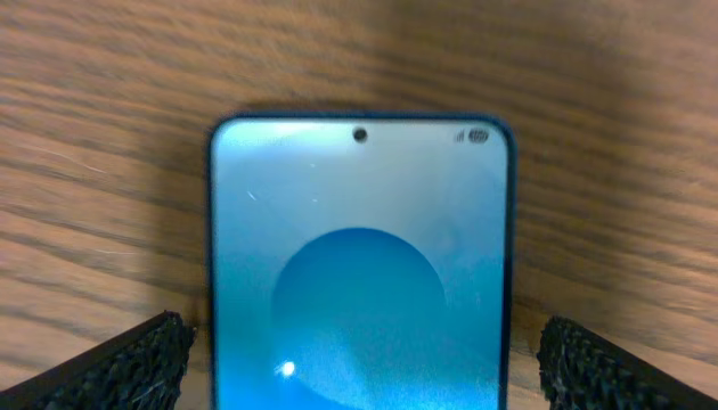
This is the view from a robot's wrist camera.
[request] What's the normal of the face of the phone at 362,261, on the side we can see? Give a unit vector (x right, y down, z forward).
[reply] [-0.01, 0.03, -1.00]
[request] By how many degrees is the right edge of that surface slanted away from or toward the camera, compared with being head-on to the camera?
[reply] 0°
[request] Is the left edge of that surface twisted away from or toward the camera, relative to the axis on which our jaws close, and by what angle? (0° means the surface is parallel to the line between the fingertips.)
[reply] 1° toward
